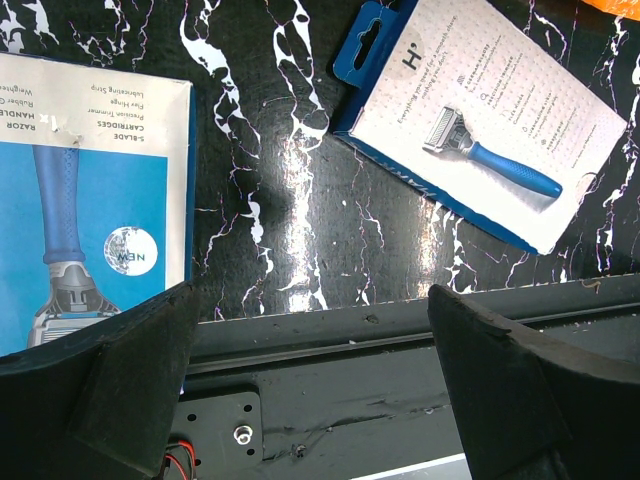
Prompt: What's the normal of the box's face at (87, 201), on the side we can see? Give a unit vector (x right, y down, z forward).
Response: x=0.24, y=0.28, z=-0.93

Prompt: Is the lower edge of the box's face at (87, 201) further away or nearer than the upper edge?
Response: further away

